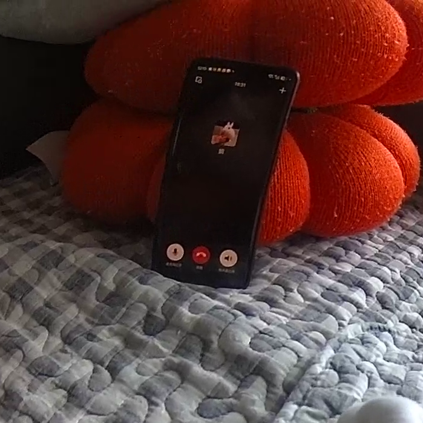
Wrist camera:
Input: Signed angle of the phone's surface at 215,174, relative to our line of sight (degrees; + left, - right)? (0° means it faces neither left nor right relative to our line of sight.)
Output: 9
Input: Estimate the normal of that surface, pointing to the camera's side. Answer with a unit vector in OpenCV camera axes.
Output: x=-0.16, y=0.18, z=-0.97
